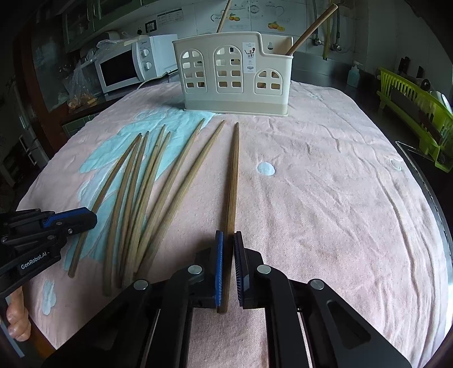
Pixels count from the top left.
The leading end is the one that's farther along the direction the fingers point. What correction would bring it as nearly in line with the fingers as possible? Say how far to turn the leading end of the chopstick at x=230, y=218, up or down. Turn it 35 deg down.
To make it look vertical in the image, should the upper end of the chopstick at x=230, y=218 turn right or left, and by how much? Turn it 4 deg left.
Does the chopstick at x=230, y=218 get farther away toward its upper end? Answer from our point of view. Yes.
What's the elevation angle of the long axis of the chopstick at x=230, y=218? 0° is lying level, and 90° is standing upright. 0 deg.
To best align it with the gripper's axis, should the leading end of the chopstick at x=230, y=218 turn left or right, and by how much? Turn it 5 deg left.
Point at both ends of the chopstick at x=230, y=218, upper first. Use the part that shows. x=236, y=122 and x=223, y=313
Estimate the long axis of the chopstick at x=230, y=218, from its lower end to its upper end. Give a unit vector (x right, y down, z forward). (0.07, -0.73, 0.68)
